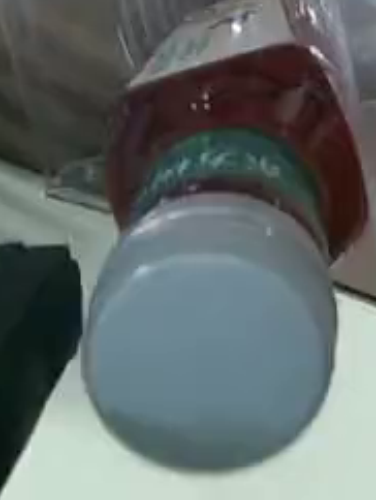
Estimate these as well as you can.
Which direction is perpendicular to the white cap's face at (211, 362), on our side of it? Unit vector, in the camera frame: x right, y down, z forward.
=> (-0.12, 0.38, -0.92)
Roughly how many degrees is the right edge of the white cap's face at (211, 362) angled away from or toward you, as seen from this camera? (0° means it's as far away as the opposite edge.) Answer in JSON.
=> {"direction": "toward", "degrees": 6}
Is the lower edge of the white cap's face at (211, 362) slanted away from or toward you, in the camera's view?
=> Away.
